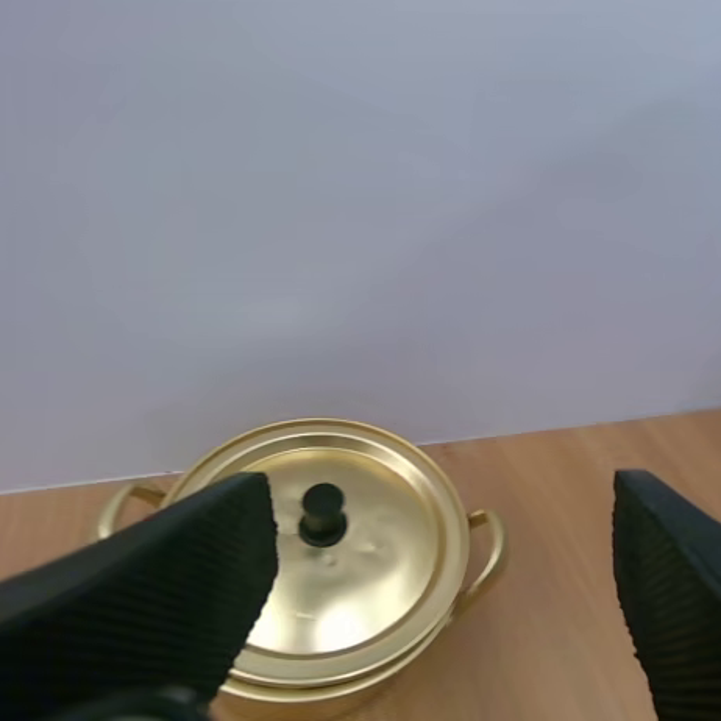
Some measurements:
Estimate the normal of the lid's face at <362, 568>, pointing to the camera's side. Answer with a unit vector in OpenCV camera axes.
[0.11, -0.77, -0.62]
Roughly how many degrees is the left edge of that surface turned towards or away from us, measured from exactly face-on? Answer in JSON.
{"direction": "towards", "degrees": 6}
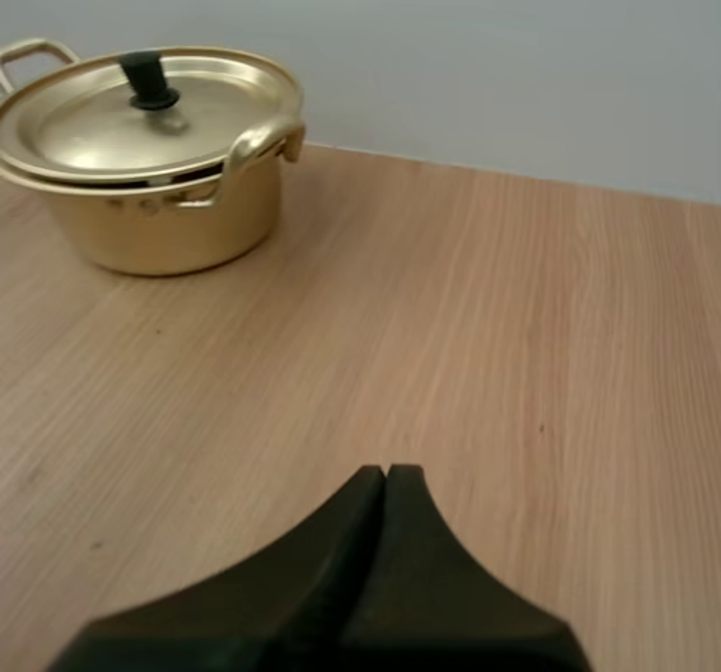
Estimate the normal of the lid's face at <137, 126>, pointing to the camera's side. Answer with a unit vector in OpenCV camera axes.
[-0.08, -0.65, -0.75]
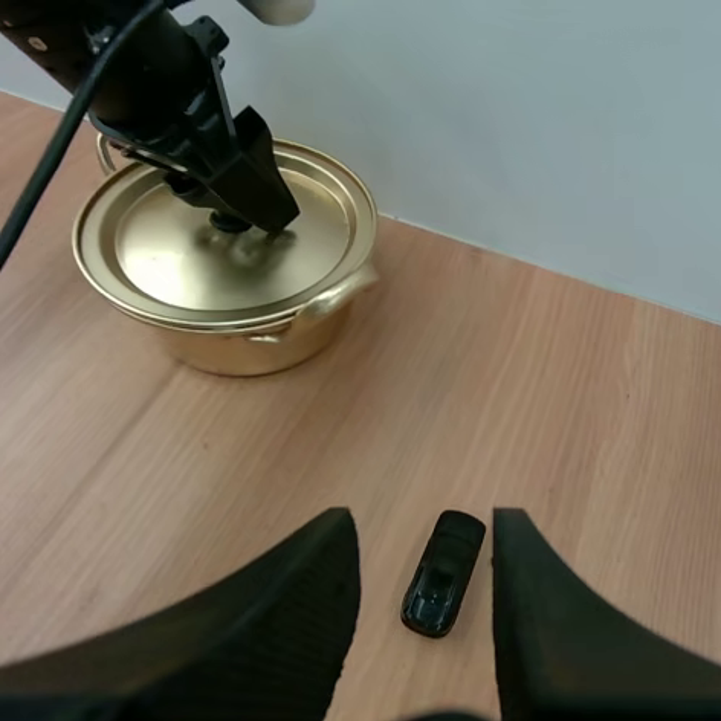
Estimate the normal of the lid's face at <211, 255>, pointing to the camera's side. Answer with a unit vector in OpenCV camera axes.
[-0.07, -0.58, -0.81]
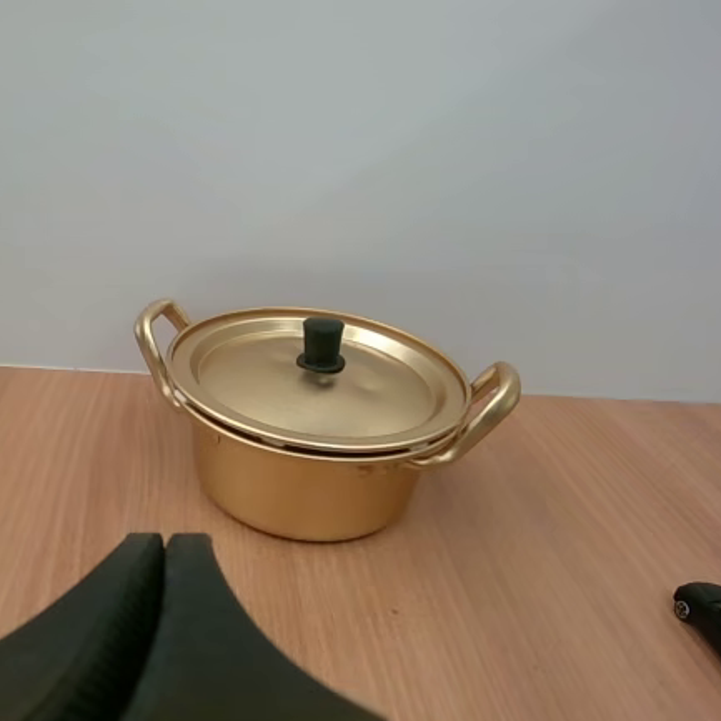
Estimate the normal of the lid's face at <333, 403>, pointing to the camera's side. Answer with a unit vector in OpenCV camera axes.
[0.14, -0.88, -0.45]
